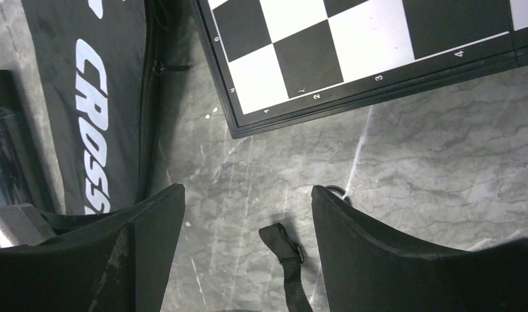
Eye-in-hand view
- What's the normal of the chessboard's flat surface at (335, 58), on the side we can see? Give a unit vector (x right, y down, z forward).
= (-0.47, 0.31, -0.83)
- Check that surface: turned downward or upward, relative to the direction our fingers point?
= Up.
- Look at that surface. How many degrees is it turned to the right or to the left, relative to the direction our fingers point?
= Left by 32°.
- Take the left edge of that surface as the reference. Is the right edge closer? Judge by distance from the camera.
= Yes.
